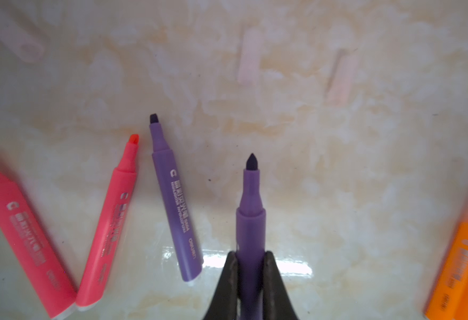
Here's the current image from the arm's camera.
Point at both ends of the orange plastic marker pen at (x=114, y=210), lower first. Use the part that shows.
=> (x=85, y=310) and (x=136, y=134)
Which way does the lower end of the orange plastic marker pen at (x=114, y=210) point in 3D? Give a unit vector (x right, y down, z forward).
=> x=-0.29, y=0.96, z=0.00
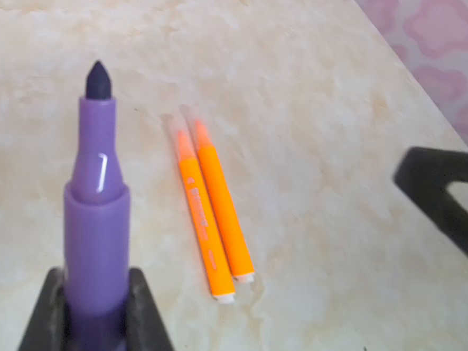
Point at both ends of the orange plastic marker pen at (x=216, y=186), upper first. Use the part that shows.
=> (x=191, y=103) and (x=246, y=282)
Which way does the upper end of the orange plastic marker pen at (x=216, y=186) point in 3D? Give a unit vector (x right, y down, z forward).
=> x=-0.28, y=-0.93, z=0.23
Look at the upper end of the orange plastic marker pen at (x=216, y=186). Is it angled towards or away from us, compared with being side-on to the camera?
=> Away from us
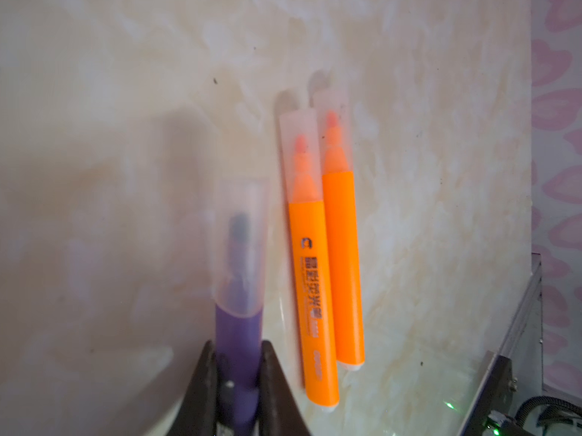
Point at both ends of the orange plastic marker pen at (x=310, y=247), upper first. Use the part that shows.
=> (x=298, y=110) and (x=324, y=409)
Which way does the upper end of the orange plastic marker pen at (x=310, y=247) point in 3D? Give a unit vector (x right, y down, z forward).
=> x=-0.10, y=-0.99, z=-0.14
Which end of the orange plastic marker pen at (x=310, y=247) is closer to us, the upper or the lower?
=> The upper end
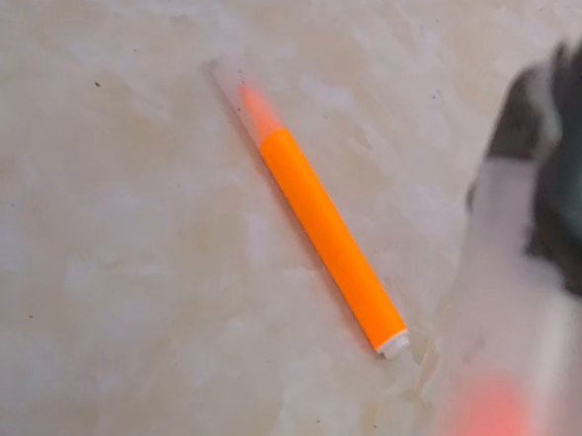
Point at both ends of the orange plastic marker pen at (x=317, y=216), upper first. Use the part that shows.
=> (x=223, y=56) and (x=399, y=354)
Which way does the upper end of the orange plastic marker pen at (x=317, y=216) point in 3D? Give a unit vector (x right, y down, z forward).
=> x=-0.47, y=-0.79, z=0.40
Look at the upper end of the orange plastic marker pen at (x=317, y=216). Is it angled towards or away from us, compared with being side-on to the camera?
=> Away from us
